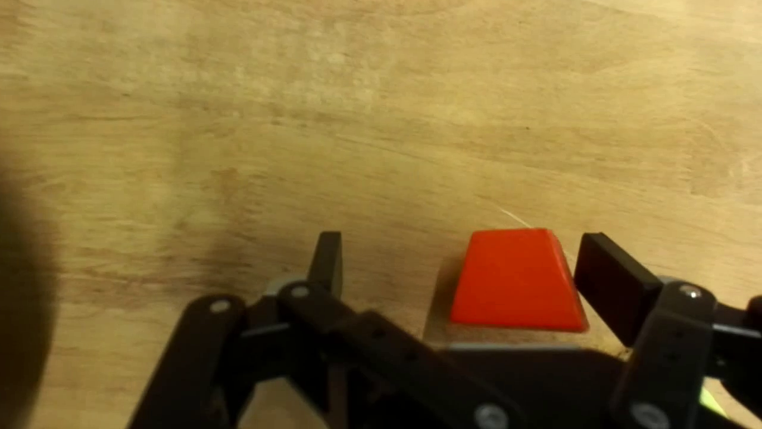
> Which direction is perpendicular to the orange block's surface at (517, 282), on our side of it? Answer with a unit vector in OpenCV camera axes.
x=-0.29, y=-0.71, z=-0.64
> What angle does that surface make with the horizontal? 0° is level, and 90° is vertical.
50°.
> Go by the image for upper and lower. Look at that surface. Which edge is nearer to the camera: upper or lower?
Lower.
